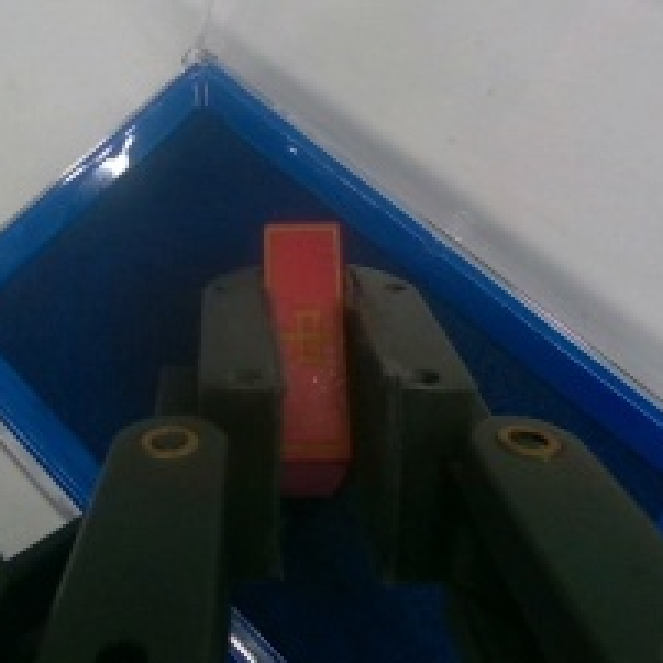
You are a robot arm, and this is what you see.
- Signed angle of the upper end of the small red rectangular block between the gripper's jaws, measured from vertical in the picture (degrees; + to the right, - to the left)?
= -4
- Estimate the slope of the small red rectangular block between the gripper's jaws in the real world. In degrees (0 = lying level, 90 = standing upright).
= 3°
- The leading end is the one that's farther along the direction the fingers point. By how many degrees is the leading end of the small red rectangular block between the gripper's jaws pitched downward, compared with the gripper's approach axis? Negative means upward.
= -47
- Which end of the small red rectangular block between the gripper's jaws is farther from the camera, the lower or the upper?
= upper
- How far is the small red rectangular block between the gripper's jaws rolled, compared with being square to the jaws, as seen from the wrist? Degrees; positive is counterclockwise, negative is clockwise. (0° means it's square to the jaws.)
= 3
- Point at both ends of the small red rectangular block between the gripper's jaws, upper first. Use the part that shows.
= (301, 223) and (322, 496)
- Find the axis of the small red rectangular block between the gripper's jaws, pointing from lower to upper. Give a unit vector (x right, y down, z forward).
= [-0.08, -0.93, 0.36]
